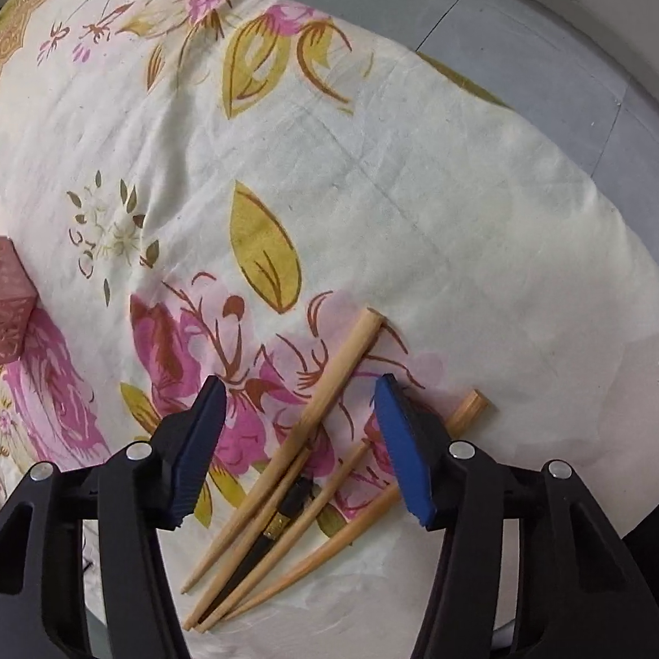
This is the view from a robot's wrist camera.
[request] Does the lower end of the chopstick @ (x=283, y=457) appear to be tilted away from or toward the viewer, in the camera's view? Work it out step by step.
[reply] Ends: lower (x=182, y=593); upper (x=375, y=311)
Axis, upper to lower (right, down, forward): (-0.48, 0.84, 0.23)
Result: Away from the viewer
